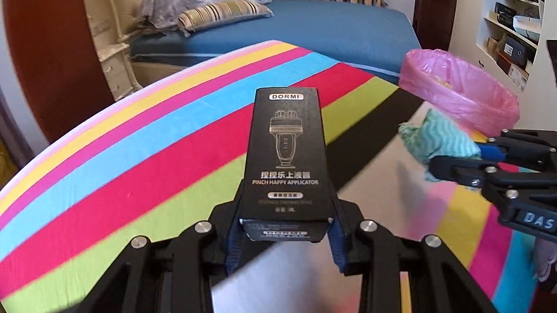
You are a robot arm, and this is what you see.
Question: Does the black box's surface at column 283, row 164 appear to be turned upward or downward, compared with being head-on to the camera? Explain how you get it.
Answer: Normal (right, down, forward): x=-0.01, y=-0.55, z=-0.84
Result: Upward

